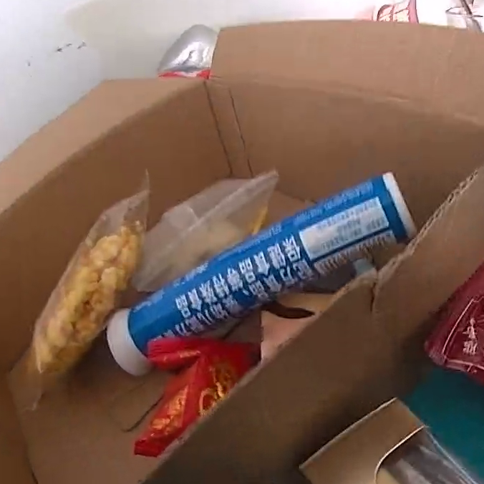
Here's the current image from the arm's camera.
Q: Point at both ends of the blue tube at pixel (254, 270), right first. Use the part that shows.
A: (405, 203) and (112, 353)
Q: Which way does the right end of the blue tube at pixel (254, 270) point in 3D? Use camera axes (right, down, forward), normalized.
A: [0.84, -0.42, -0.35]
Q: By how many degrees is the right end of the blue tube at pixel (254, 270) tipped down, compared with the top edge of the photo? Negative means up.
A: -27
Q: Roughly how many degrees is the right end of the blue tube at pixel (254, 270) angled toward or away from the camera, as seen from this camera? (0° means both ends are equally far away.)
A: toward by 24 degrees
